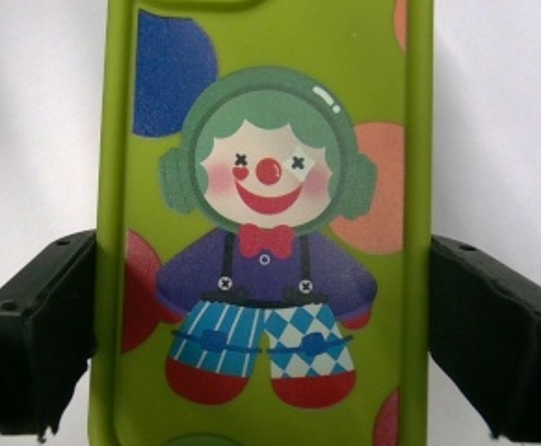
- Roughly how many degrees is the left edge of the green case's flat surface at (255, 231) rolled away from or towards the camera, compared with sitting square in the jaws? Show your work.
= Normal (right, down, forward): (0.10, -0.05, -0.99)
Line between the fingertips: (0.99, 0.01, 0.14)
Result: Away by 2 degrees
